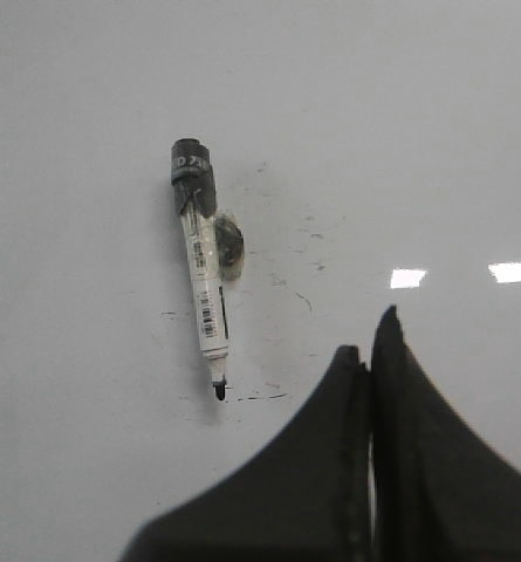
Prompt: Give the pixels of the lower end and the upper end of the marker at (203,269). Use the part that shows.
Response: (220,400) and (186,138)

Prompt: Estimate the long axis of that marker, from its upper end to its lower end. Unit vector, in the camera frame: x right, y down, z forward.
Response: [0.13, 0.99, -0.01]

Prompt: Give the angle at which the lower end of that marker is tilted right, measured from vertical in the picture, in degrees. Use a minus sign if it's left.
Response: 7

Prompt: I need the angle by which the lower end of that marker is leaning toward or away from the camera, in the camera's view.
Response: toward by 3°

